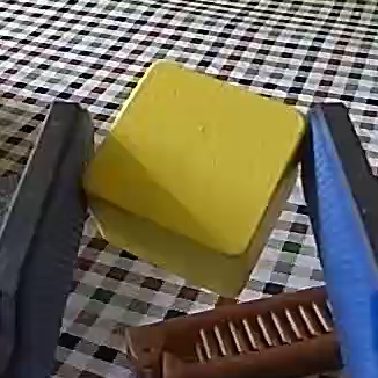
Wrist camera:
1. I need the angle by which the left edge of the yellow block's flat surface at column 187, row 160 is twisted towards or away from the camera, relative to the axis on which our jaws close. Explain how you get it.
Normal (right, down, forward): (0.02, -0.38, -0.92)
Line between the fingertips: (1.00, 0.00, 0.00)
Result: 1° towards.
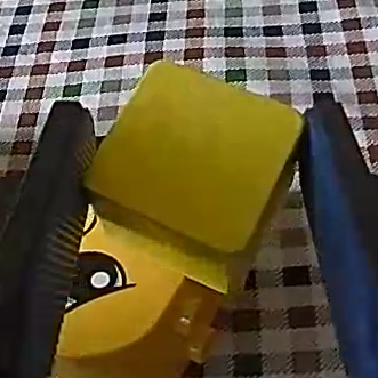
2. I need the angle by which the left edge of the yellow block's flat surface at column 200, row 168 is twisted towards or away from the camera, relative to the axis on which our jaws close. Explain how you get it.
Normal (right, down, forward): (-0.01, -0.28, -0.96)
Line between the fingertips: (1.00, 0.00, 0.00)
Result: 1° away.
